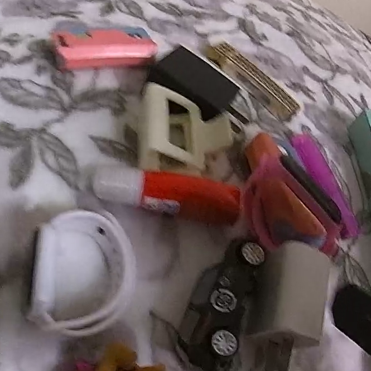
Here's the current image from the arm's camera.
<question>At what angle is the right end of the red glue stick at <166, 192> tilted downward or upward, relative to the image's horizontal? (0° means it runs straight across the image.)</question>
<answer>Down by 10°</answer>
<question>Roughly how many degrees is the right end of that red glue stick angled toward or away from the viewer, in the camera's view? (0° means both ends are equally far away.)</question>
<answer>Away by 7°</answer>
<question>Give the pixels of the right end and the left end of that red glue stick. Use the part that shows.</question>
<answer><240, 208> and <92, 181></answer>
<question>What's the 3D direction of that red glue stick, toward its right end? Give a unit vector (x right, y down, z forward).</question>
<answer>(0.97, 0.16, 0.17)</answer>
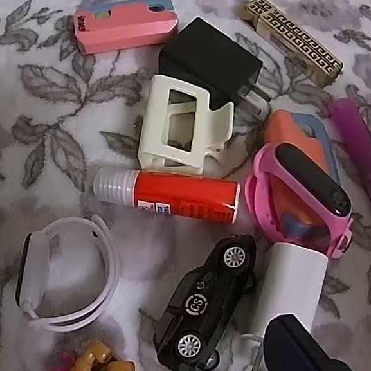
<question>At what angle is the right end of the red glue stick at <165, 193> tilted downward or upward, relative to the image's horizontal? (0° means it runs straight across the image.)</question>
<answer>Down by 10°</answer>
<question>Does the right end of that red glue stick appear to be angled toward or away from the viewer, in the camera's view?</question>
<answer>Toward</answer>
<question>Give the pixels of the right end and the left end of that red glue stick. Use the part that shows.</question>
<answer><238, 206> and <93, 181></answer>
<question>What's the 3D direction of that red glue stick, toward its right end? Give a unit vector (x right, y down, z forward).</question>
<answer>(0.98, 0.16, -0.13)</answer>
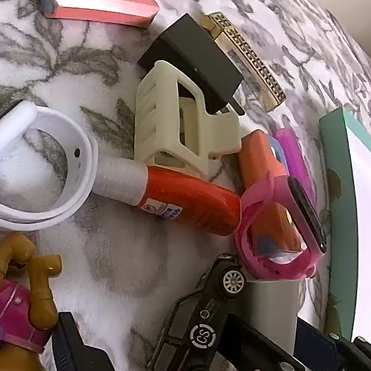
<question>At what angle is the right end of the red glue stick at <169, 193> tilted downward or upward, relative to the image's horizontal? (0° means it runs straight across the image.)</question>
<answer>Down by 17°</answer>
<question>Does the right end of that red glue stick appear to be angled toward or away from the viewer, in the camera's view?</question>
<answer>Away</answer>
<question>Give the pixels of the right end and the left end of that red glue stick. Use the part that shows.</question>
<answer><240, 217> and <95, 172></answer>
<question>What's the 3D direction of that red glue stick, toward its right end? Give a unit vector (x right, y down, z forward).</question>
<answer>(0.88, 0.26, 0.41)</answer>
